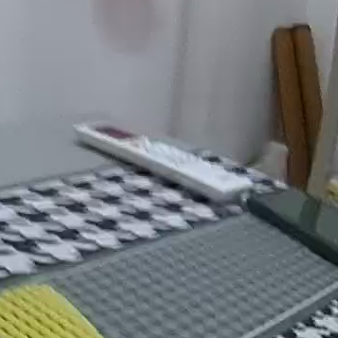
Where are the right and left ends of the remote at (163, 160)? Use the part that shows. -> (249, 195) and (75, 128)
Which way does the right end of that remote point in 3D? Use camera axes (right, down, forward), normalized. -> [0.79, 0.30, -0.54]
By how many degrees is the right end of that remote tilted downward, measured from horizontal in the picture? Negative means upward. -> 21
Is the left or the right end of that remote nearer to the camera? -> right
